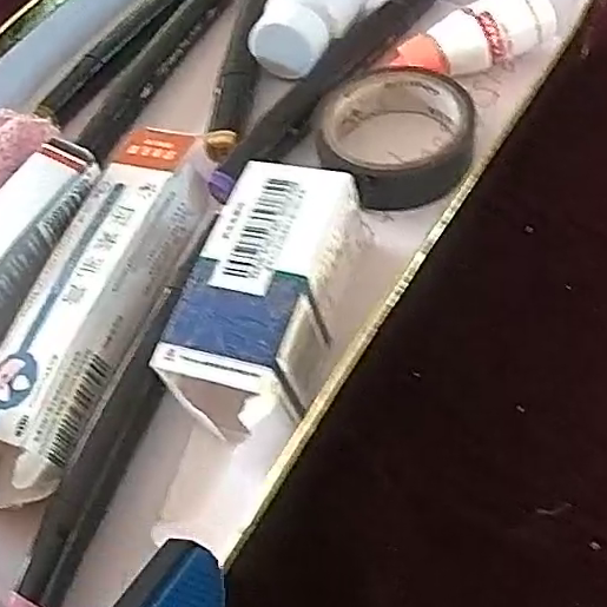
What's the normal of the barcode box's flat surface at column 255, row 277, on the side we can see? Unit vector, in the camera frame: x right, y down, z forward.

[-0.22, -0.53, -0.82]

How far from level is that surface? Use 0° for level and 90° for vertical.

3°

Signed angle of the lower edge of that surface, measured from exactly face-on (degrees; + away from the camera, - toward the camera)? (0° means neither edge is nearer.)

-35

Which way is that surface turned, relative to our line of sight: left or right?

Left

